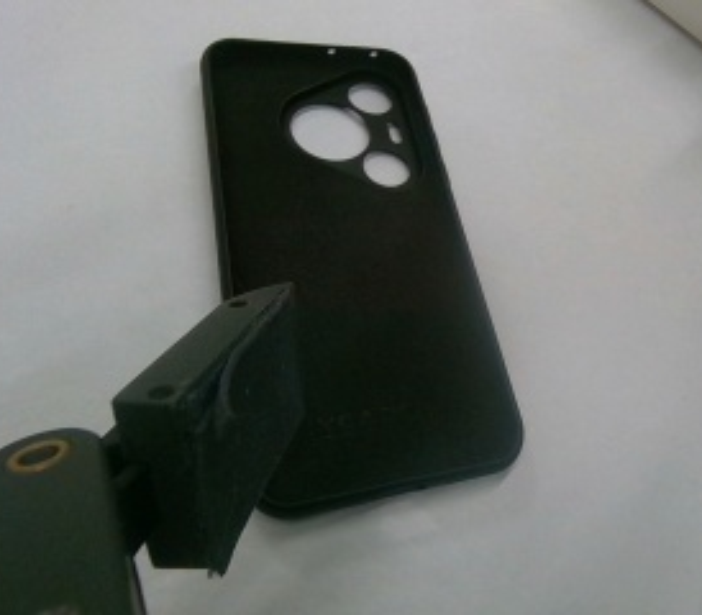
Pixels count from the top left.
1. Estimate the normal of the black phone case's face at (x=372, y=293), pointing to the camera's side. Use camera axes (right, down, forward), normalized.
(0.13, -0.49, -0.86)
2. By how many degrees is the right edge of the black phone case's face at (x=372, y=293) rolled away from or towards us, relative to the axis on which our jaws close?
Away from us by 17°
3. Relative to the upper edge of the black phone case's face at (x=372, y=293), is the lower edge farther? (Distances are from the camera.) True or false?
False
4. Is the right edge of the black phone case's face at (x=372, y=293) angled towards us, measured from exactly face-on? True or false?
False
